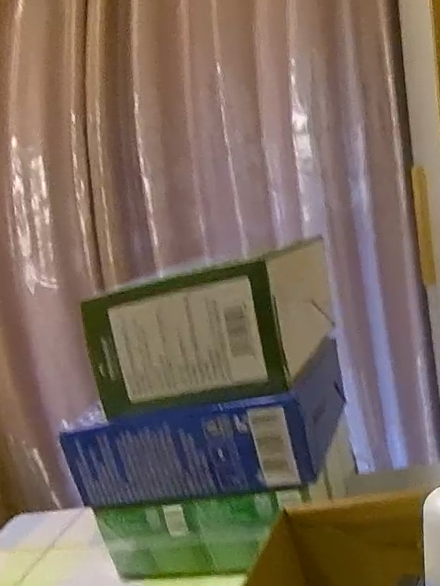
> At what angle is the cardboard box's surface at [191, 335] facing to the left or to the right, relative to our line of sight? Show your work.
Normal (right, down, forward): x=-0.34, y=0.17, z=-0.92
Result: To the left by 23 degrees.
